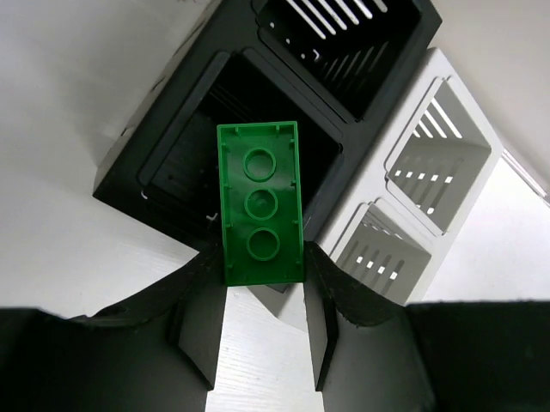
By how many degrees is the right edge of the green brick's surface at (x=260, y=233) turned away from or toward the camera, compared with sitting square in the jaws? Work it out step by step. Normal (right, down, forward): [-0.03, -0.09, -1.00]
Line between the fingertips: [1.00, -0.01, -0.01]
Result: 1 degree toward the camera
